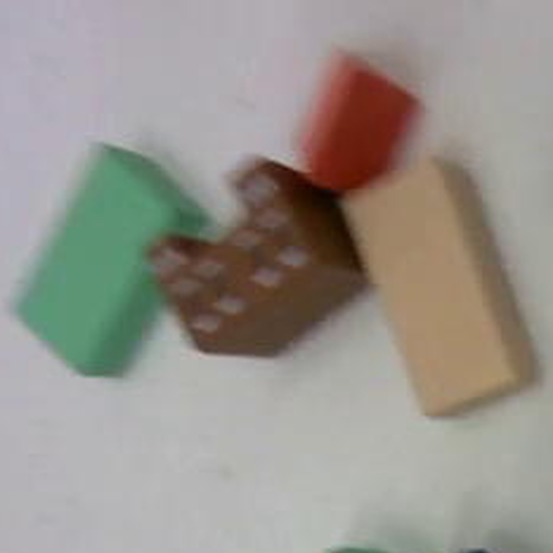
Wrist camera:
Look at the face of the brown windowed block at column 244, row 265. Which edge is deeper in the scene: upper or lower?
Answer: upper
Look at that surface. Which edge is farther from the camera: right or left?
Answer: left
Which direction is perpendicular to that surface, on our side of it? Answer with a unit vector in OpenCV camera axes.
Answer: (-0.67, -0.13, -0.73)
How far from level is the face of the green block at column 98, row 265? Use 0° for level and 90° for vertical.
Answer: 2 degrees
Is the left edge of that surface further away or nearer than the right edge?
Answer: further away
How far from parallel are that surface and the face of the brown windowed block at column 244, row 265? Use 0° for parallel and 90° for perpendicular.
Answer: 4 degrees
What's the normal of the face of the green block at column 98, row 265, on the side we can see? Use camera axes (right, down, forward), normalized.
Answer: (-0.63, -0.08, -0.77)
